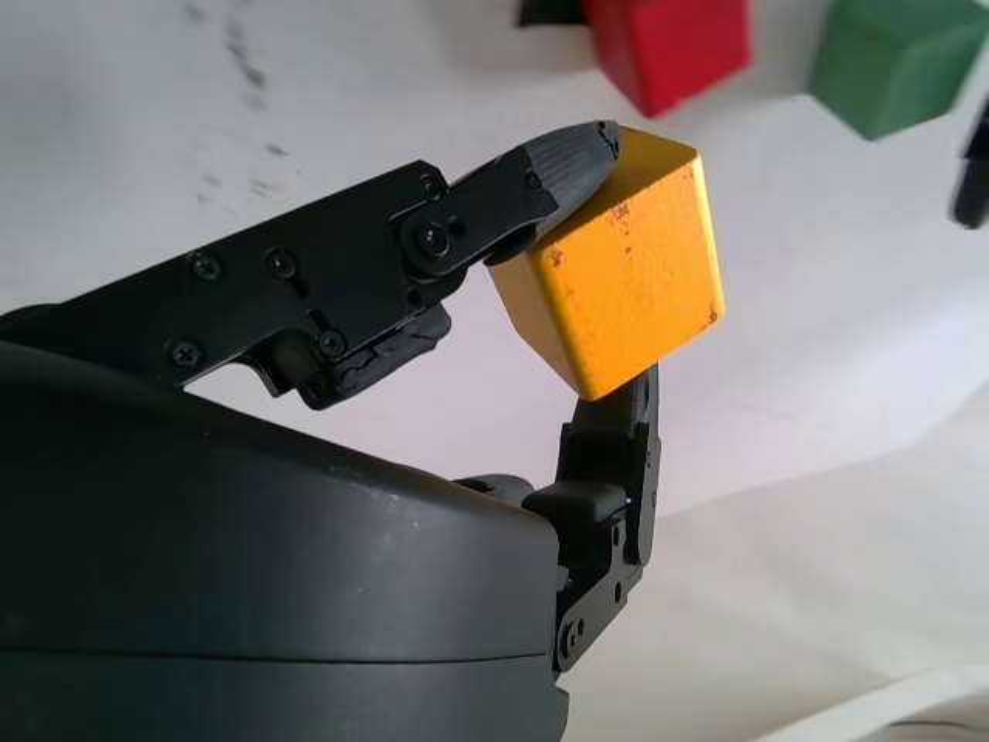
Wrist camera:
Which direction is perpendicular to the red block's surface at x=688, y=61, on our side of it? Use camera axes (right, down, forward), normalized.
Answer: (0.23, 0.76, -0.60)
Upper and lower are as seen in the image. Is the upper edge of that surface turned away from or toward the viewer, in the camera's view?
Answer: toward the viewer
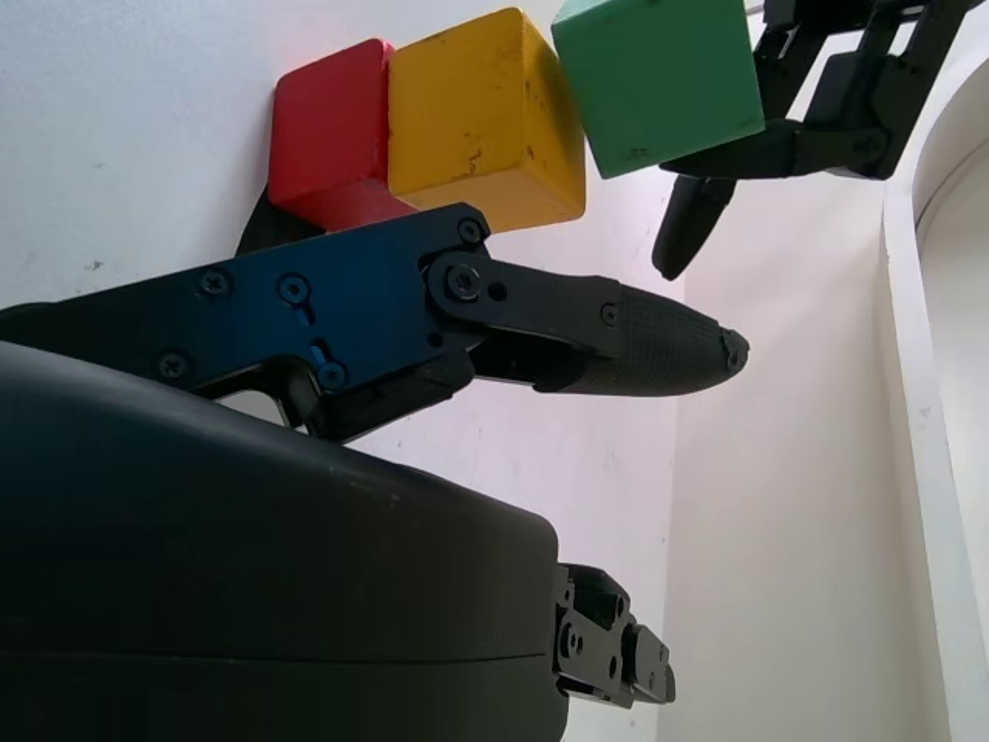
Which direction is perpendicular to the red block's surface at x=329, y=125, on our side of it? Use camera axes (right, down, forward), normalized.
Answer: (-0.48, -0.10, -0.87)
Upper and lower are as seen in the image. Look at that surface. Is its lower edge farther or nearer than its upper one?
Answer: nearer
